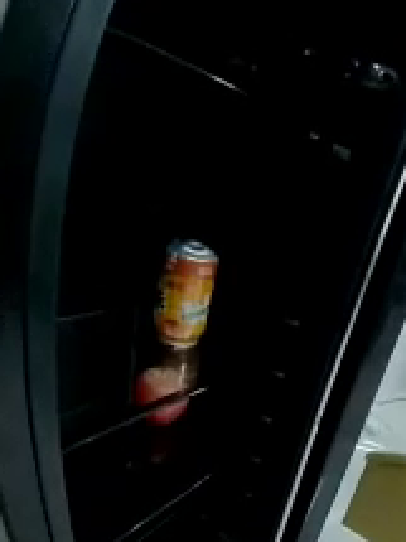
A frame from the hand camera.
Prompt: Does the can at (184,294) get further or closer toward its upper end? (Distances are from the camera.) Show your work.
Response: Ends: upper (196,242); lower (175,347)
Axis, lower to upper (right, down, forward): x=0.22, y=-0.95, z=-0.23
Result: closer

